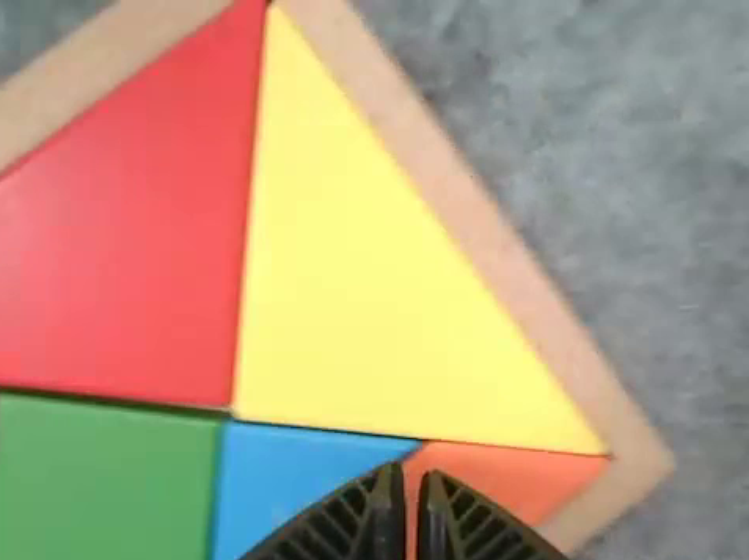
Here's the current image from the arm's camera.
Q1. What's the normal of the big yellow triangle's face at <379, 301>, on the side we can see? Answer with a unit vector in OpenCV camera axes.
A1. [0.08, 0.02, -1.00]

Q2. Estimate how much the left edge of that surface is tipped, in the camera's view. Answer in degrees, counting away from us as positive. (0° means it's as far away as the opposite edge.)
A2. -5

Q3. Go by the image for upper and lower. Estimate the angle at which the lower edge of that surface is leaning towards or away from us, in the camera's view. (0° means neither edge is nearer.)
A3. 3 degrees away

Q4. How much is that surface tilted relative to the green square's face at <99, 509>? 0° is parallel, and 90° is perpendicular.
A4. 2 degrees

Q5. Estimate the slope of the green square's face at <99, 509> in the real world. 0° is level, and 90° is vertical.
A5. 2 degrees

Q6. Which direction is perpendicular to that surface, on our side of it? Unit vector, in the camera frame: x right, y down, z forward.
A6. [0.05, 0.05, -1.00]

